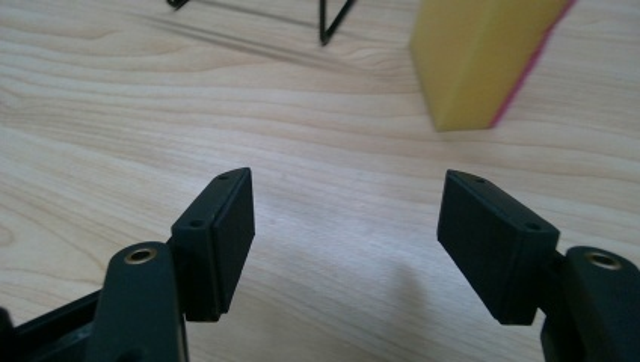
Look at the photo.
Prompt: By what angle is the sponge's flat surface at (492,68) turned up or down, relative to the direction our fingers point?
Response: Down by 38°

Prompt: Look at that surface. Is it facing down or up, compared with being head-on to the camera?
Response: Down

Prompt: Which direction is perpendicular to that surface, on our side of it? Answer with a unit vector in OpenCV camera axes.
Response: (-0.01, 0.82, -0.57)

